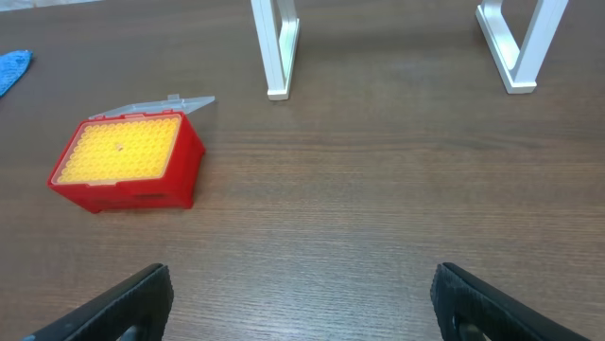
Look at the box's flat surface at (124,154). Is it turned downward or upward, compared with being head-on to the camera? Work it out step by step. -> Normal (right, down, forward): (-0.13, -0.57, -0.81)
Result: Up.
